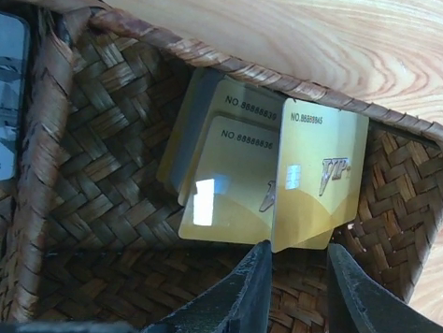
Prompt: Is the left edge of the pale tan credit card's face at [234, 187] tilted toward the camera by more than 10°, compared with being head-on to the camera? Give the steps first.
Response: Normal (right, down, forward): x=0.39, y=0.29, z=-0.88
Result: Yes.

